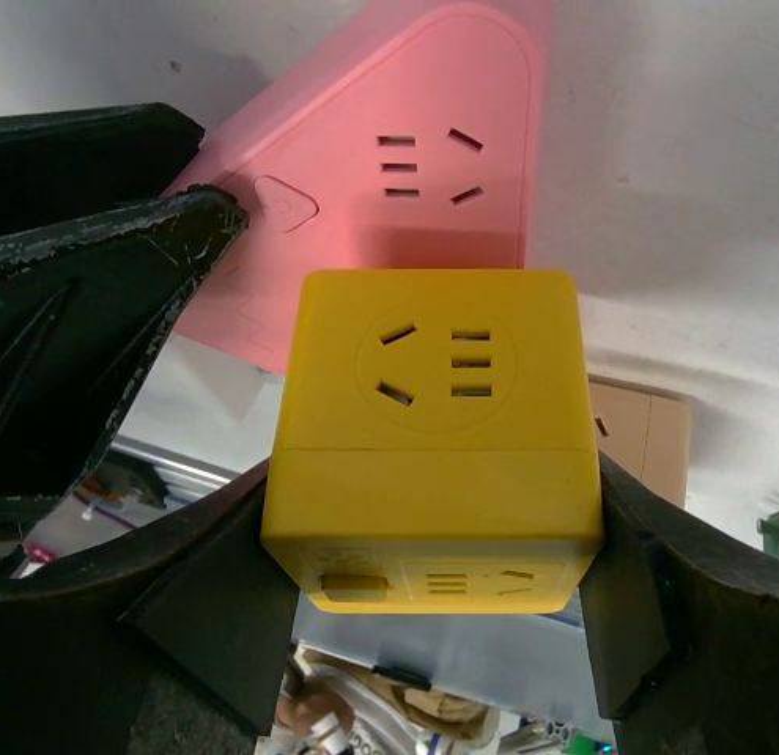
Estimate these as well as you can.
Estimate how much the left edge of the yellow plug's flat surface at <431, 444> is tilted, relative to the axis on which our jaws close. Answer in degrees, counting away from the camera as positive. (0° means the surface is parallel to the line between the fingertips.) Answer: -1
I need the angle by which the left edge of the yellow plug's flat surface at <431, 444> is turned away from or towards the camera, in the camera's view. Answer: Away by 2 degrees.
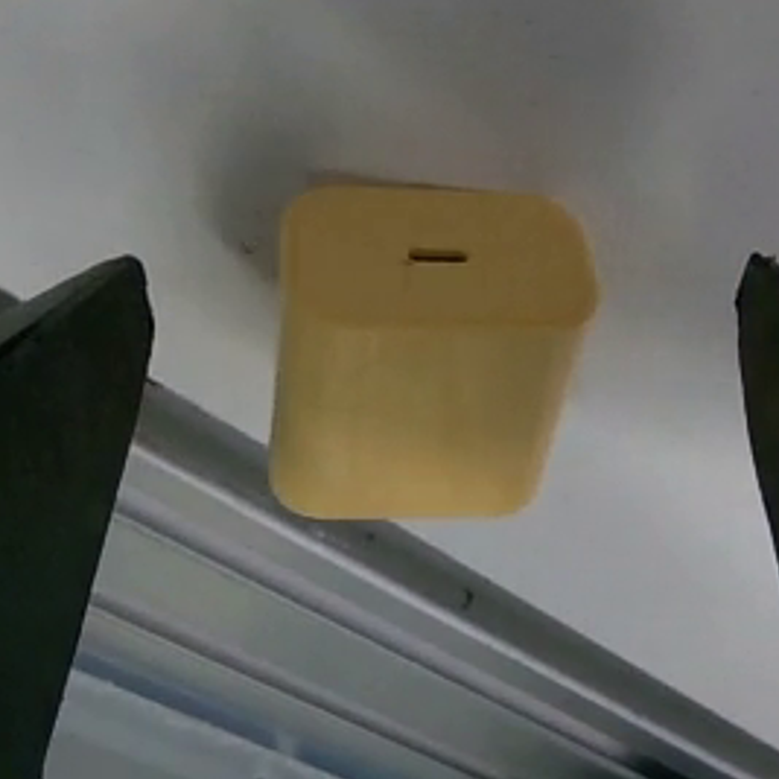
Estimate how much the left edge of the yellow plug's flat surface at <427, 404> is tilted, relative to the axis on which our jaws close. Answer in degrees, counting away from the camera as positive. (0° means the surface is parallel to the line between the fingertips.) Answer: -7
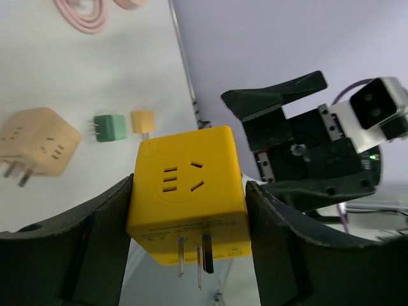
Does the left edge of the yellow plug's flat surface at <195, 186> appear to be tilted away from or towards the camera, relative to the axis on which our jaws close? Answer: Away.
